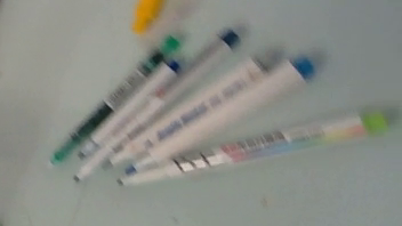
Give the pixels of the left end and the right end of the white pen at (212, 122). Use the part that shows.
(126, 172) and (312, 62)
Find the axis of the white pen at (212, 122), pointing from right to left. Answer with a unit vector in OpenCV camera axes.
[-0.82, 0.56, 0.13]
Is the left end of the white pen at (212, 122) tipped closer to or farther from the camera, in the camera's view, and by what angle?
Farther by 8 deg.
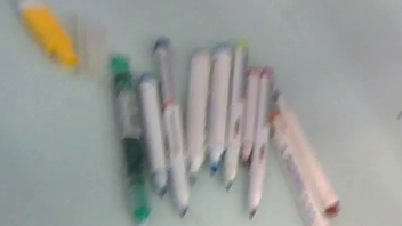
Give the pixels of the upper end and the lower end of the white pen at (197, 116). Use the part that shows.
(200, 48) and (194, 181)
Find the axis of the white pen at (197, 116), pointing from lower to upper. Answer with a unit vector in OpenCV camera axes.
[0.07, -0.82, 0.57]
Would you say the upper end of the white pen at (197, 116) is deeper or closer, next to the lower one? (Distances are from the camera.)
Deeper.
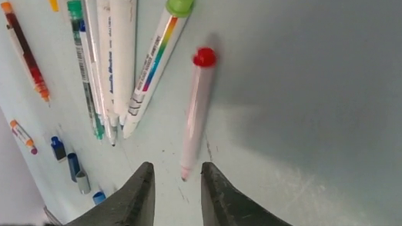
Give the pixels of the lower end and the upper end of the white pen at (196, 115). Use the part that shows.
(185, 181) and (208, 47)
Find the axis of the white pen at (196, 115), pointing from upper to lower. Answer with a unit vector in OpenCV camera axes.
[-0.13, 0.72, 0.68]
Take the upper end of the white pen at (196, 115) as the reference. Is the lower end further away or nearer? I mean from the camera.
Further away.
